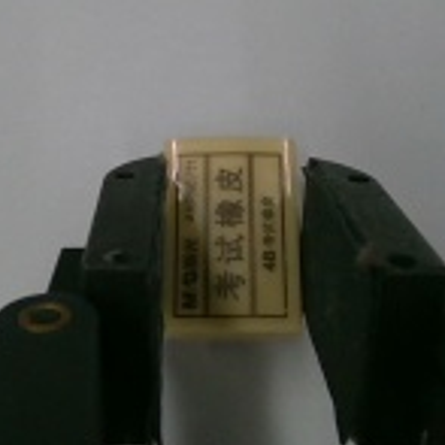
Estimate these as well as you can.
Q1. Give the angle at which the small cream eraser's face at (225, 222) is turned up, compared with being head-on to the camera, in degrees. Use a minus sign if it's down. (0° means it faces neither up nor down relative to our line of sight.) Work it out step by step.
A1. Normal (right, down, forward): [-0.03, -0.18, -0.98]
Result: 10

